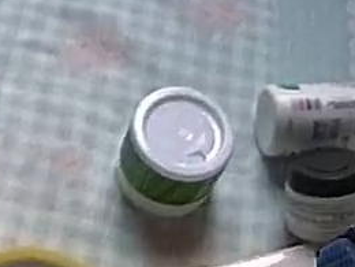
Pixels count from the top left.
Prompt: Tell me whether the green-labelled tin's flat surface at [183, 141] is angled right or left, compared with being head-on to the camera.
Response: right

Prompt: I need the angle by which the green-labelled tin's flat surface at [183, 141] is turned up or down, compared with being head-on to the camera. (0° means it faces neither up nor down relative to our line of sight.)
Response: up by 37 deg

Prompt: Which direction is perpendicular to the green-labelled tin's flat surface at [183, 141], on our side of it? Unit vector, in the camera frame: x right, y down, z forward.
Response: [0.19, -0.60, -0.77]

